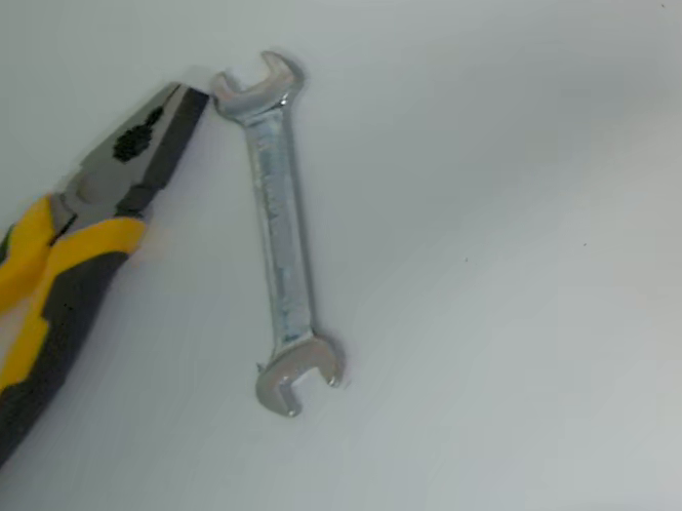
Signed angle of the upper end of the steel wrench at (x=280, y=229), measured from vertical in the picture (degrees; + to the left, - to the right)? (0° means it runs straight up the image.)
9
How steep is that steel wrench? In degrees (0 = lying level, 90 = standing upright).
0°
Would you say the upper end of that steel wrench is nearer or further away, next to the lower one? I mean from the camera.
further away
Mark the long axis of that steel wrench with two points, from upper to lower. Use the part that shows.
(x=253, y=52) and (x=307, y=411)
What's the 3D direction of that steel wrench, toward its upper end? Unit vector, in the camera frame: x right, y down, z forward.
(-0.21, -0.93, 0.29)
